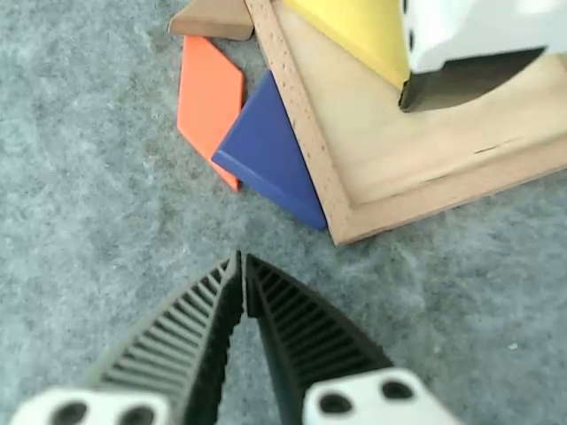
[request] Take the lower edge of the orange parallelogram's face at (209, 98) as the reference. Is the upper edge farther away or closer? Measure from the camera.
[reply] Farther away.
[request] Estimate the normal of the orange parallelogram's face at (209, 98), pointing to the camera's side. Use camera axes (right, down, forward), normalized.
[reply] (-0.02, -0.18, -0.98)
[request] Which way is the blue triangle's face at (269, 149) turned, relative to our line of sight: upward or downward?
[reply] Up.
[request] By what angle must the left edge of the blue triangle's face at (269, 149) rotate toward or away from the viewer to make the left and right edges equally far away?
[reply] 0 deg.
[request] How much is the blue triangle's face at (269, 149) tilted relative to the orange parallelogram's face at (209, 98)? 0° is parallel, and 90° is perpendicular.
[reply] 4 deg.
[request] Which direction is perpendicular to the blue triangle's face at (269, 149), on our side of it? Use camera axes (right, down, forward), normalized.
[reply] (0.04, -0.17, -0.99)
